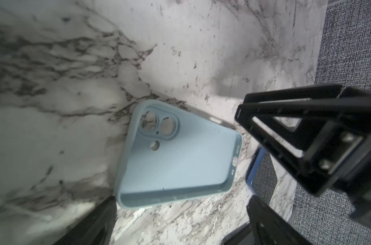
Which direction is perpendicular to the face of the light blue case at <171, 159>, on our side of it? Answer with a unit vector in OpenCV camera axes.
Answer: [0.64, 0.13, -0.76]
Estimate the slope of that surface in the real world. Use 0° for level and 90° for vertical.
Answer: 1 degree
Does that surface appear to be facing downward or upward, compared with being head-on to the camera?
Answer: downward
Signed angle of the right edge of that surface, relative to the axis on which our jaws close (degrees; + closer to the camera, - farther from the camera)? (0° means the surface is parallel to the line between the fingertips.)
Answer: -37
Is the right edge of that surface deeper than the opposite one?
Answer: yes
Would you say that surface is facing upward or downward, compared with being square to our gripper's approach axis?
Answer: upward
